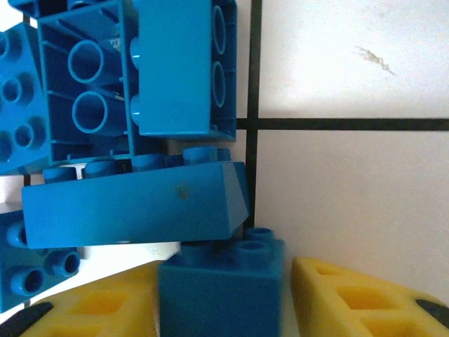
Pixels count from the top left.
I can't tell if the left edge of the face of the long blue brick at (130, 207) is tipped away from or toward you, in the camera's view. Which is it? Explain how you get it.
Normal (right, down, forward): x=-0.23, y=0.05, z=-0.97
Result: Away.
